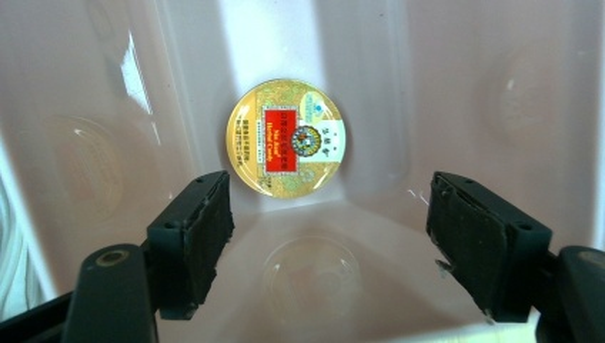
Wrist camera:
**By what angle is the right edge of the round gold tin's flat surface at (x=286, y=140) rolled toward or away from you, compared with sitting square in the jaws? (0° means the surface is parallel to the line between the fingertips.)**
3° away from me

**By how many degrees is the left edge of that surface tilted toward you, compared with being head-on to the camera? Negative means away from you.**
0

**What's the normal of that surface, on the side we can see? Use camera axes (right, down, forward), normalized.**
(0.05, 0.20, -0.98)

